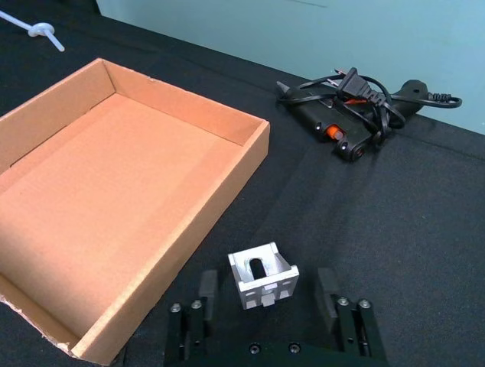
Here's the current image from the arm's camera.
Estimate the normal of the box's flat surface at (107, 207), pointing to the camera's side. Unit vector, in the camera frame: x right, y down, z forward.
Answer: x=-0.01, y=-0.61, z=-0.79
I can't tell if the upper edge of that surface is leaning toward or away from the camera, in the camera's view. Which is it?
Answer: Away from the camera
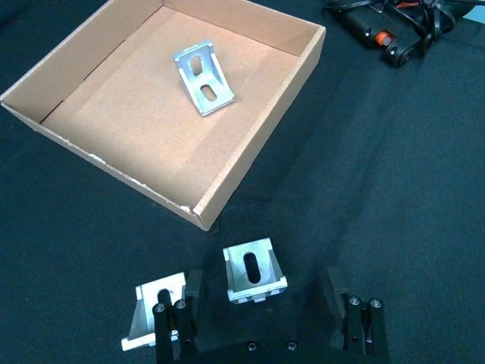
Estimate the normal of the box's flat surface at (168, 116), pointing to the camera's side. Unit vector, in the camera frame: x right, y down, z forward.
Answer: x=-0.04, y=-0.42, z=-0.91
